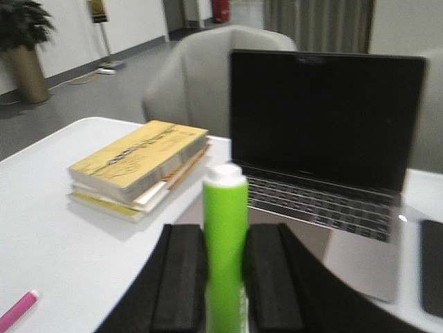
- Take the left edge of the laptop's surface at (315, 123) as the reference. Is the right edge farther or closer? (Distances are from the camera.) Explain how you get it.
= Normal (right, down, forward): [-0.45, 0.37, -0.81]
Result: Closer.
